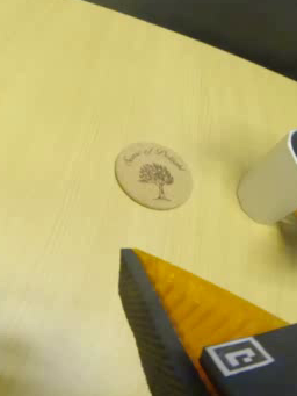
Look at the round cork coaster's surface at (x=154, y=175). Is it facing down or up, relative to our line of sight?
Up
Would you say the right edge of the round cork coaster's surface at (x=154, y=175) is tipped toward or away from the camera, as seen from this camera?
Away
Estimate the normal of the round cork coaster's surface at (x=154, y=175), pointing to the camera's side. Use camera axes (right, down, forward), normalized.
(0.41, -0.45, -0.79)
